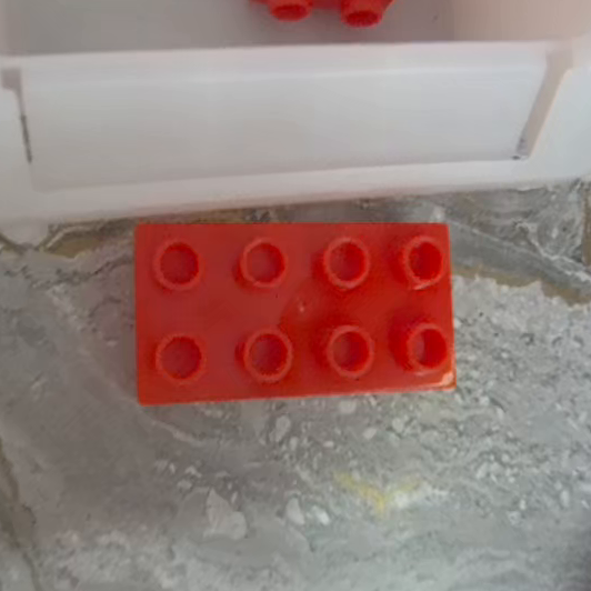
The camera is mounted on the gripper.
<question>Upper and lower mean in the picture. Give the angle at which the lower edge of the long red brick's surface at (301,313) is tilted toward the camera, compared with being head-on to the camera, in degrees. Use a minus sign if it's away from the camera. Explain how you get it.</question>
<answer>Normal (right, down, forward): x=0.25, y=-0.06, z=-0.97
Result: 2</answer>
